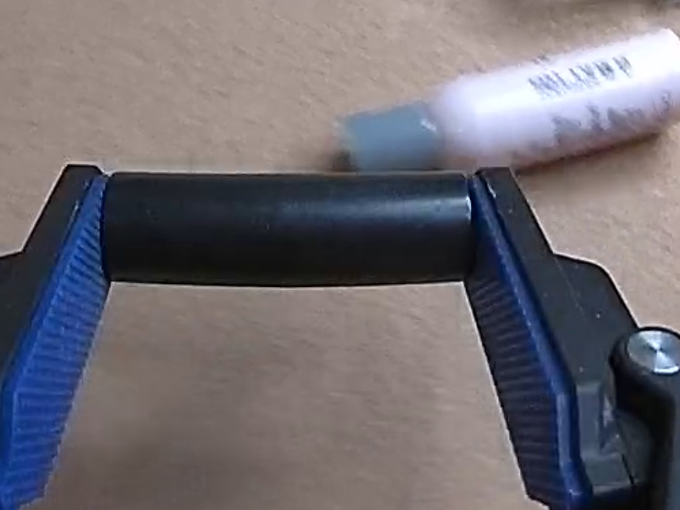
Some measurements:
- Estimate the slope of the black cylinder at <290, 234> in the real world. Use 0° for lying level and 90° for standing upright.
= 5°
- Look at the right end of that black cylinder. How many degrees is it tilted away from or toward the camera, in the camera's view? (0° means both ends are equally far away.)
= 0°
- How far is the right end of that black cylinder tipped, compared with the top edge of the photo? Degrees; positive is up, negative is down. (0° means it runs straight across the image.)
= 0
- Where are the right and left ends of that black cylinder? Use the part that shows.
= <477, 231> and <103, 228>
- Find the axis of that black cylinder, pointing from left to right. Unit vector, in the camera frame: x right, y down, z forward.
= x=1.00, y=0.00, z=0.06
